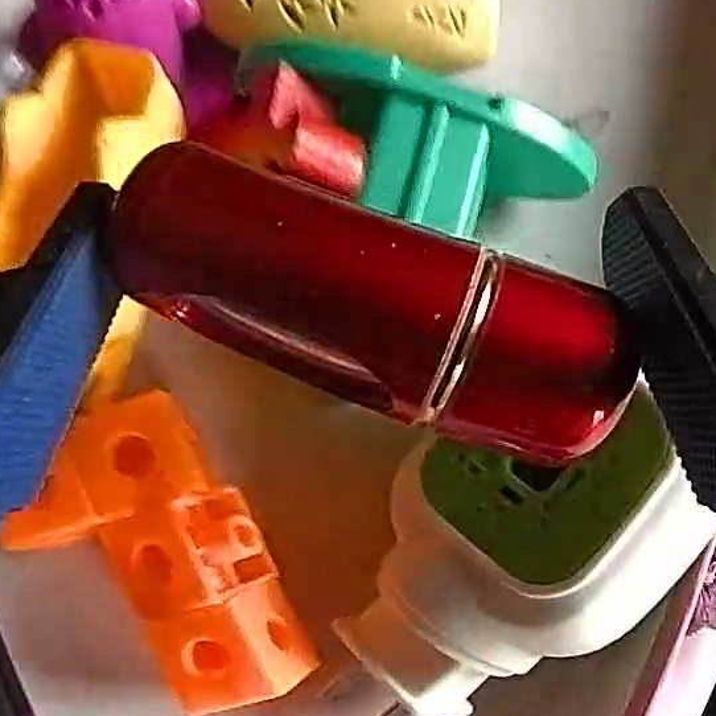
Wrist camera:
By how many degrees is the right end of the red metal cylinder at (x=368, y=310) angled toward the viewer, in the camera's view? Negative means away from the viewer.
6
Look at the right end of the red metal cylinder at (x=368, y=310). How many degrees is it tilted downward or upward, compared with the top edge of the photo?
down by 22°
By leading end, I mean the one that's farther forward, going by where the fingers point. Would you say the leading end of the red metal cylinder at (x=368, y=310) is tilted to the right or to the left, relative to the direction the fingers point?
left
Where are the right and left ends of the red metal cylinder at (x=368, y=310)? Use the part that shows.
(x=629, y=400) and (x=116, y=197)
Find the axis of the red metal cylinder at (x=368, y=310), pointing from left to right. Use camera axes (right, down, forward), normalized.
x=0.92, y=0.38, z=-0.08
